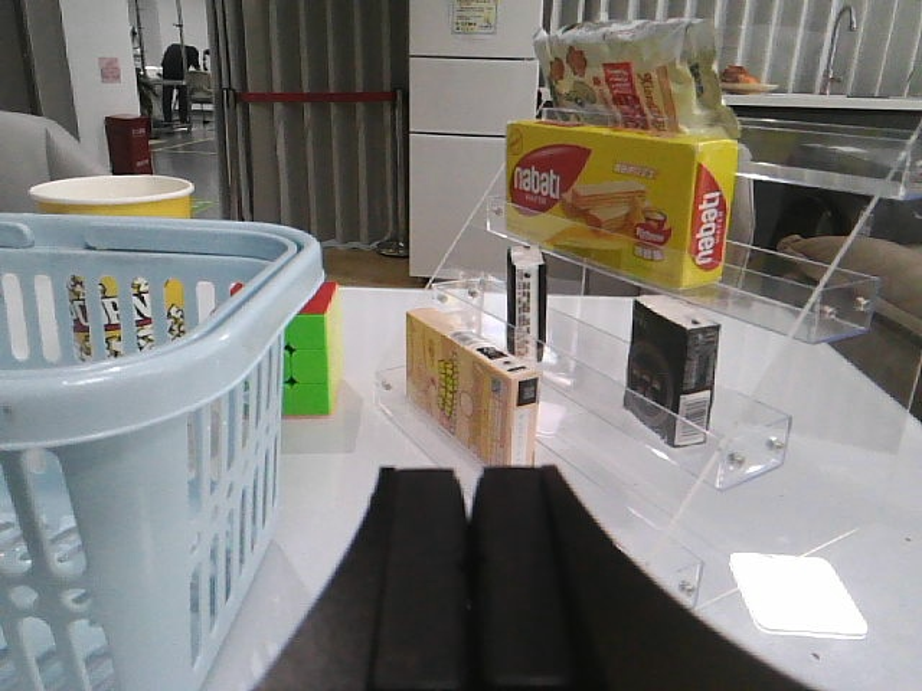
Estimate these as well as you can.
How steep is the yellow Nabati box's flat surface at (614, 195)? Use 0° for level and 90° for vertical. 88°
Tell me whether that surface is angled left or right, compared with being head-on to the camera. left
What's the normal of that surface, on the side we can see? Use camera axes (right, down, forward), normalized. (-0.85, 0.20, -0.48)
